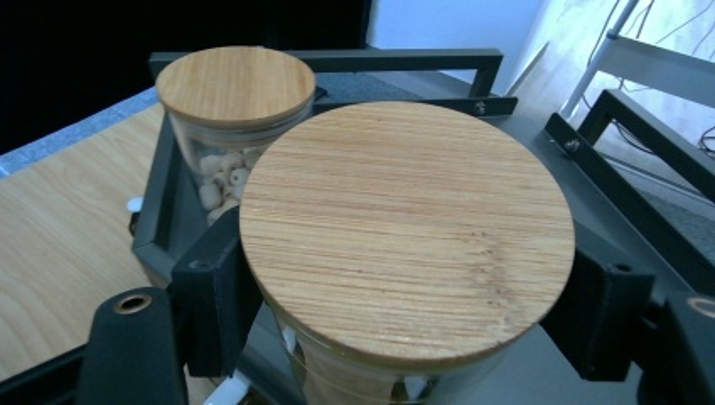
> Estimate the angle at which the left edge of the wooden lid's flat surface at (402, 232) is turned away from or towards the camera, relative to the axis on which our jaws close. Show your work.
Normal (right, down, forward): x=0.02, y=-0.65, z=-0.76
Line between the fingertips: x=1.00, y=0.01, z=0.01
Result: 0 degrees
